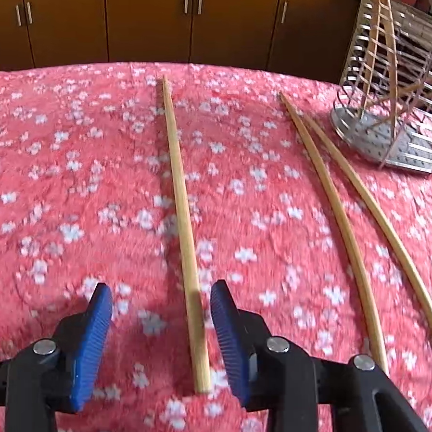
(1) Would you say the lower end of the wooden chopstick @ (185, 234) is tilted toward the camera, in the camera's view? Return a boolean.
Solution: true
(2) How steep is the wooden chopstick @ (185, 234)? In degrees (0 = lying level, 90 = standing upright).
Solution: 0°
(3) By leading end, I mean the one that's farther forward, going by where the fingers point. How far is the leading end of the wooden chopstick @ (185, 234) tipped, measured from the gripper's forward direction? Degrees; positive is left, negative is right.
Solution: 4
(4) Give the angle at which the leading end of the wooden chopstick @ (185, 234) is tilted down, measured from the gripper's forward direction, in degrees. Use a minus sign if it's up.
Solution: -36
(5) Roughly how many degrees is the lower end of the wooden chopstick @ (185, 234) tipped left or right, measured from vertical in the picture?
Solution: right by 7°
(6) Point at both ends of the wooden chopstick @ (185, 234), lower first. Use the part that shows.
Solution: (202, 393) and (164, 75)
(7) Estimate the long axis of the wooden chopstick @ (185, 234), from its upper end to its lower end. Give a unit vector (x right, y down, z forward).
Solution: x=0.16, y=0.78, z=-0.60
